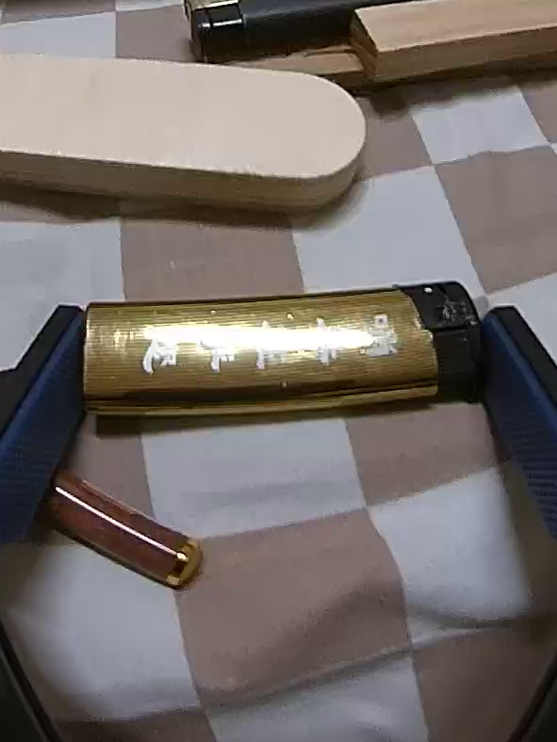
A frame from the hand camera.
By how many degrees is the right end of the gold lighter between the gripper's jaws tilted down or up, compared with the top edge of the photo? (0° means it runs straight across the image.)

Up by 4 degrees

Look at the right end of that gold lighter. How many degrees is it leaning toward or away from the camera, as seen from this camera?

Away from the camera by 4 degrees

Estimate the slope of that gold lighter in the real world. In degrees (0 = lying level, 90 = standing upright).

1 degree

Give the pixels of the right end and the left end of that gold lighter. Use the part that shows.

(x=480, y=338) and (x=81, y=363)

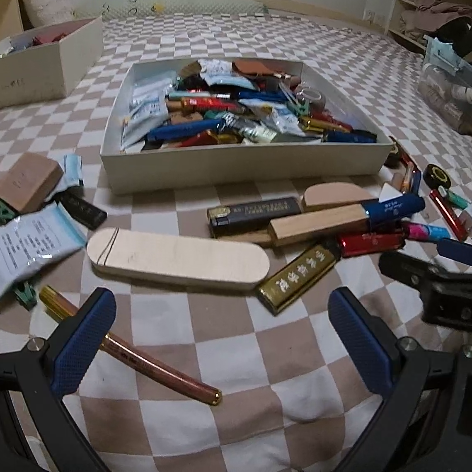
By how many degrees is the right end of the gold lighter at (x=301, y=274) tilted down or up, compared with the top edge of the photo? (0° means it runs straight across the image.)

Up by 39 degrees

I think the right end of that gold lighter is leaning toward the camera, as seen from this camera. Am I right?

No

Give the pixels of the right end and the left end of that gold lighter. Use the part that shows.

(x=337, y=243) and (x=262, y=304)

